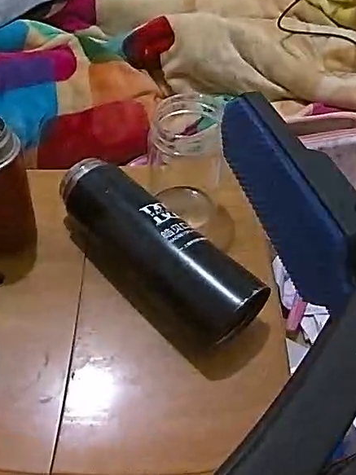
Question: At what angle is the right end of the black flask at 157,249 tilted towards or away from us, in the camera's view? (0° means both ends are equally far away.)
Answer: Towards us by 30°

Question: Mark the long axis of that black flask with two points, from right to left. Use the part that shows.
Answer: 246,326 and 70,168

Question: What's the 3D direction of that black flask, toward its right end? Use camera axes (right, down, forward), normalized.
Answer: (0.66, 0.59, -0.46)

